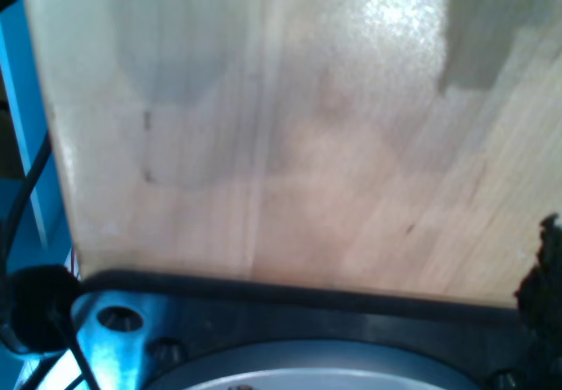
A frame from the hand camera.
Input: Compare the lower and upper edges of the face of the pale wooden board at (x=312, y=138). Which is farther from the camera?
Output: Lower
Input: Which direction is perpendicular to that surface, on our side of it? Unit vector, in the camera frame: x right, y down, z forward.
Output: (-0.01, 0.65, -0.76)
